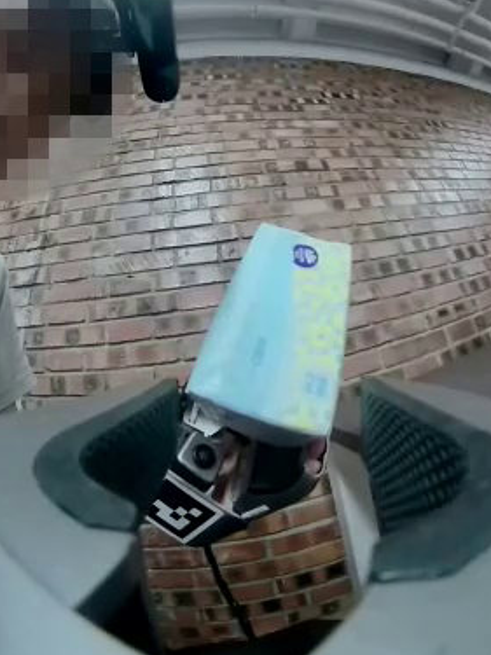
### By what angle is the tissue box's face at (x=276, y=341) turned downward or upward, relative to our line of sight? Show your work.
Normal (right, down, forward): (0.05, -0.39, -0.92)
Result: 20 degrees up

